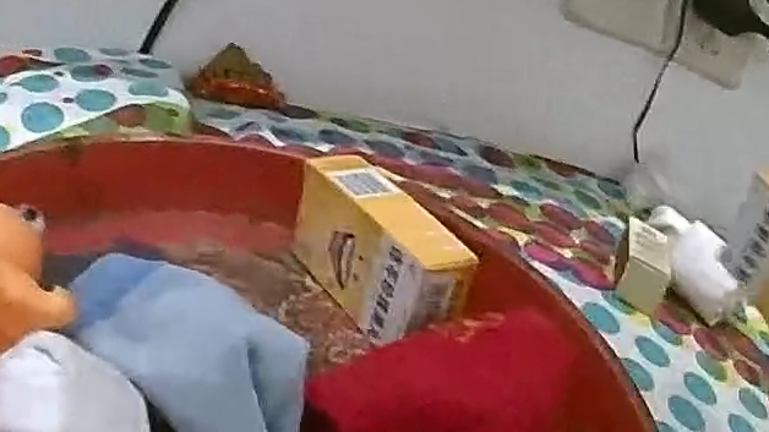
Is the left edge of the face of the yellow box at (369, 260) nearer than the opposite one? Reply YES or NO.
NO
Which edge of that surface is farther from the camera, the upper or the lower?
The lower edge.
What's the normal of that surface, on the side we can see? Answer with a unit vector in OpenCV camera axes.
(-0.77, 0.12, -0.63)
